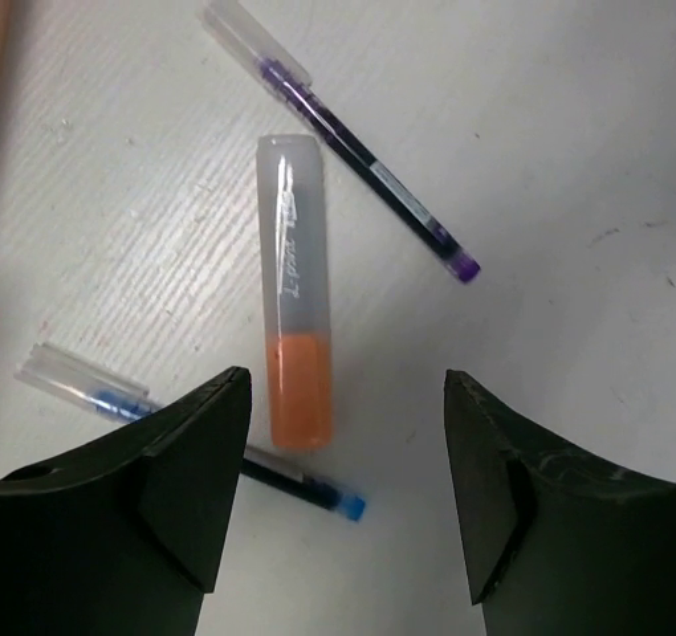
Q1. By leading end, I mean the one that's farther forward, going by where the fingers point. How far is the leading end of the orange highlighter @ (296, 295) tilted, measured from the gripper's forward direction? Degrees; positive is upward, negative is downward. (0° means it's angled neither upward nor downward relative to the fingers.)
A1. 41

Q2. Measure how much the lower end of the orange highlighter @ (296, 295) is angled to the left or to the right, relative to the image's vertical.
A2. 2° to the right

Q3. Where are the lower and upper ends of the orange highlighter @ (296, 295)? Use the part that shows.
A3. (301, 450) and (291, 135)

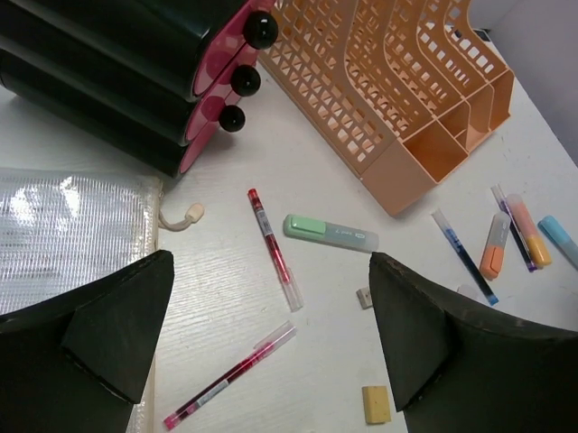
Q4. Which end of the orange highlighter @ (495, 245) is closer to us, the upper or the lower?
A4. the lower end

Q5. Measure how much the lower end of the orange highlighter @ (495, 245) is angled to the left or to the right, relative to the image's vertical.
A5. 13° to the left

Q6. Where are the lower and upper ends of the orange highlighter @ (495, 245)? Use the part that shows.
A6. (487, 279) and (503, 212)

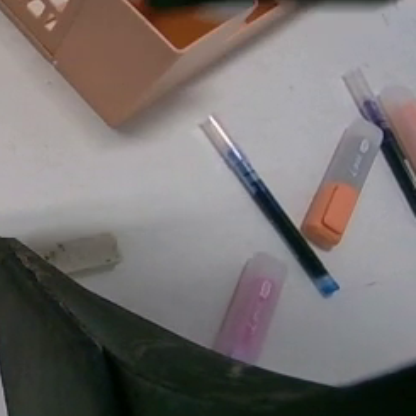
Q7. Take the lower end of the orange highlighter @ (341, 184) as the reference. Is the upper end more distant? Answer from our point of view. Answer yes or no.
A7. yes

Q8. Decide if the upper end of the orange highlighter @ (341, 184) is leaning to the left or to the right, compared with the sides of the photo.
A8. to the right

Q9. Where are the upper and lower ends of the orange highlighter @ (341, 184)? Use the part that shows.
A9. (368, 120) and (316, 246)

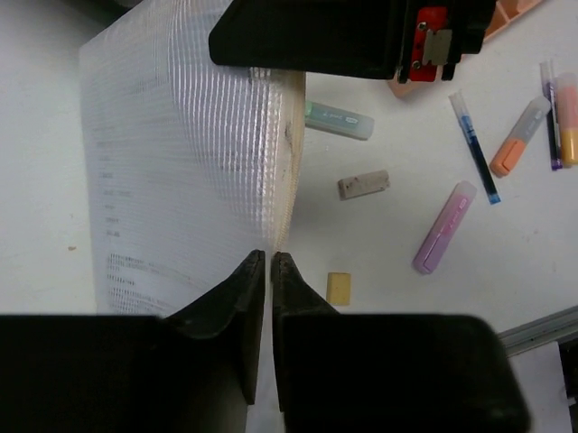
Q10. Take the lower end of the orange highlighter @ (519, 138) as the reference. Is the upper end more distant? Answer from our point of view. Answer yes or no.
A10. yes

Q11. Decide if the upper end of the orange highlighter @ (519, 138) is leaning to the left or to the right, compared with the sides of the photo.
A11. to the right

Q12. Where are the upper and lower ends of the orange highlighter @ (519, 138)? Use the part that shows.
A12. (545, 96) and (496, 175)

